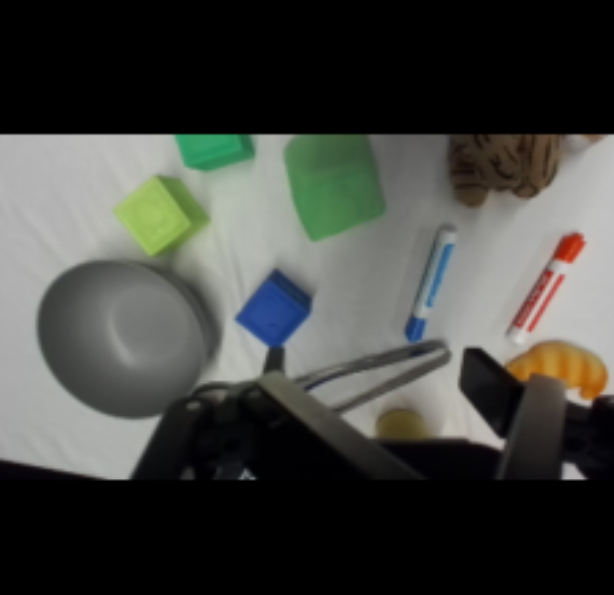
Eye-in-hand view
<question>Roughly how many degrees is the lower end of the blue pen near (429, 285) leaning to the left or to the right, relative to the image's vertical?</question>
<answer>19 degrees to the left.</answer>
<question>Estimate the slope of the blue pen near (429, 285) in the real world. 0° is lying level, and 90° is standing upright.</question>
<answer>1 degree.</answer>
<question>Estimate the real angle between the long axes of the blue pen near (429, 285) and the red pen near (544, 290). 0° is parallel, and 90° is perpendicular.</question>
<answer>7 degrees.</answer>
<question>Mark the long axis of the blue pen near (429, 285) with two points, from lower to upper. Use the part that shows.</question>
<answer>(409, 341) and (450, 226)</answer>
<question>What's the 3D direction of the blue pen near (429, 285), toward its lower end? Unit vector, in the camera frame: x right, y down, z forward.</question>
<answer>[-0.24, 0.95, 0.21]</answer>
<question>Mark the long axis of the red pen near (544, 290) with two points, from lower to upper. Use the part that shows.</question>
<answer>(513, 341) and (577, 233)</answer>
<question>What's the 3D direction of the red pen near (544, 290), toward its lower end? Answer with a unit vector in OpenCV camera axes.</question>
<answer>[-0.34, 0.91, 0.24]</answer>
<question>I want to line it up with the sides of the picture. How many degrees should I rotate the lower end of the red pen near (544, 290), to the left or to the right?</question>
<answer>Turn it 31 degrees to the right.</answer>
